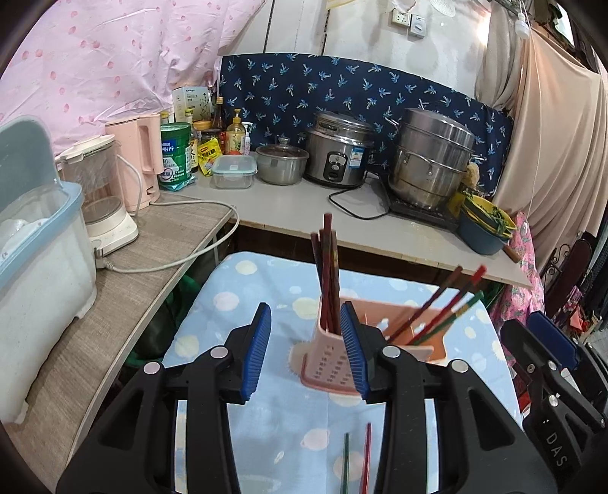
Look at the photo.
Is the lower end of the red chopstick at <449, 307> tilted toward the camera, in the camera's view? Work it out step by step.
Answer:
Ends: lower <409, 344>; upper <485, 266>
Axis, upper to lower (right, down, forward): (-0.33, 0.76, 0.56)
Result: No.
